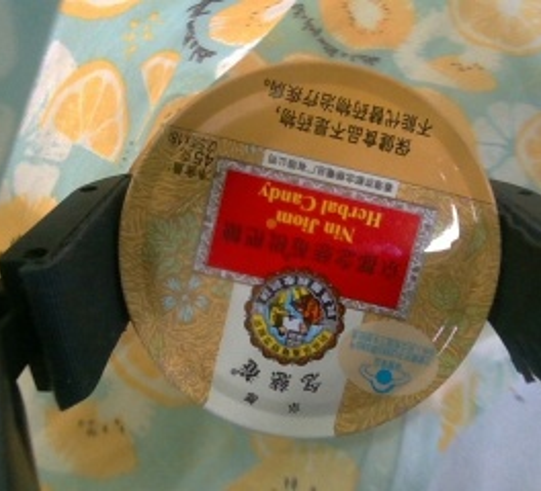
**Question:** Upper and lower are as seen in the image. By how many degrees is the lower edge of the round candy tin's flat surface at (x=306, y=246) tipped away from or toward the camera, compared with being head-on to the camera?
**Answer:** 3° away

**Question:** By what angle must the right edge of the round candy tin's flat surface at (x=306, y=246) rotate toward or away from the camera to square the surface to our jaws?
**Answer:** Turn it 2° away from the camera

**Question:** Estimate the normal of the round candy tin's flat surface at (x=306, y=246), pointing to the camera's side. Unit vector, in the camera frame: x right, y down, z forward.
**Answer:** x=-0.03, y=0.06, z=-1.00

